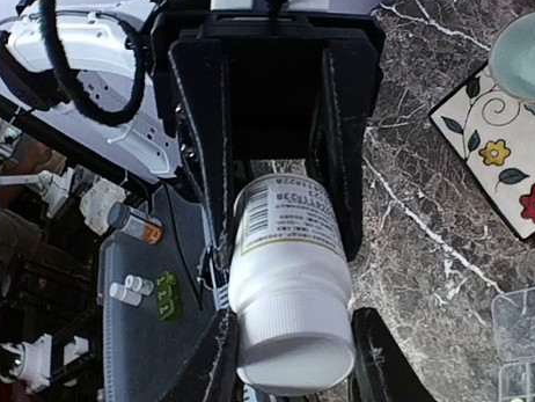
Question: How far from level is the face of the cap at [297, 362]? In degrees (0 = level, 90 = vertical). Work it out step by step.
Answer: Normal (right, down, forward): [-0.03, 0.49, -0.87]
Up: [-0.66, -0.38, -0.65]
Result: 66°

